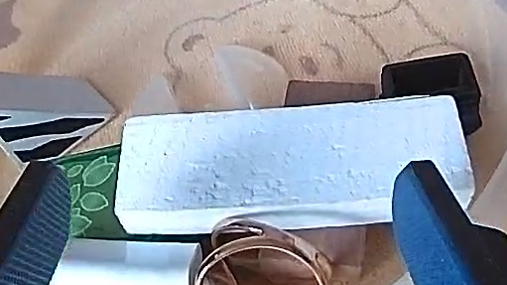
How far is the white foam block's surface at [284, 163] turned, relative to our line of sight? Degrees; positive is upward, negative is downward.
27

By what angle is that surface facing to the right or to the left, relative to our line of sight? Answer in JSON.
{"direction": "left", "degrees": 3}

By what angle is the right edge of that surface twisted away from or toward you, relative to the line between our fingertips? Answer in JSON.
{"direction": "toward", "degrees": 6}

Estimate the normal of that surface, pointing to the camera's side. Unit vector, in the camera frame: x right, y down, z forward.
[-0.08, -0.48, -0.87]

